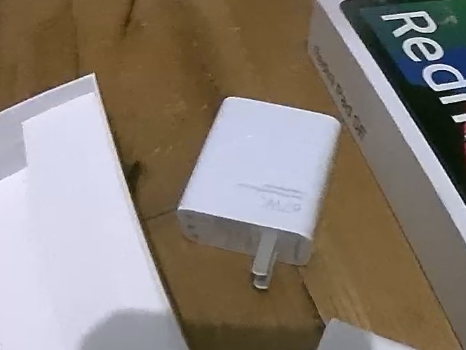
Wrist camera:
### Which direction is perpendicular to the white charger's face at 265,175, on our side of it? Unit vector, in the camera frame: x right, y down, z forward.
[-0.07, -0.57, -0.82]

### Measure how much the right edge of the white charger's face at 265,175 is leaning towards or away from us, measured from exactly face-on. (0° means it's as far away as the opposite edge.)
1 degree towards

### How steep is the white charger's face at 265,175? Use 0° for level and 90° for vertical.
1 degree

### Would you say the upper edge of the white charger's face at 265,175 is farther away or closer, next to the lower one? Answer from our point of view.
farther away

